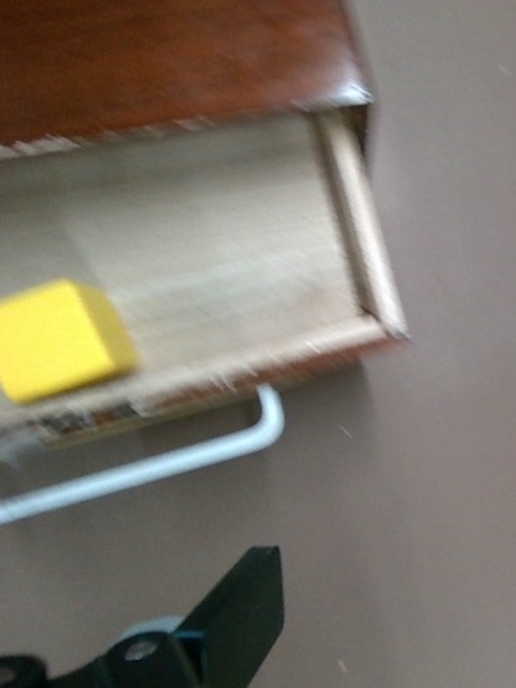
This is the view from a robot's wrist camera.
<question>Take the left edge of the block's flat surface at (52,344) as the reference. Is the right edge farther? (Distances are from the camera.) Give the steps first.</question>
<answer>Normal (right, down, forward): [-0.14, -0.01, -0.99]
Result: no</answer>
